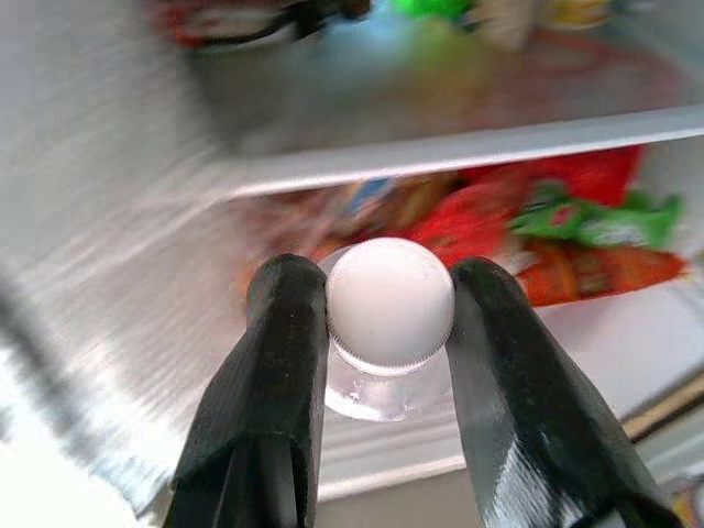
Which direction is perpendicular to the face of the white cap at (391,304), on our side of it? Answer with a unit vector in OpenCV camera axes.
x=0.00, y=-0.30, z=-0.95

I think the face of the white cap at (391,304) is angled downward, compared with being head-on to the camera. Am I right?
no

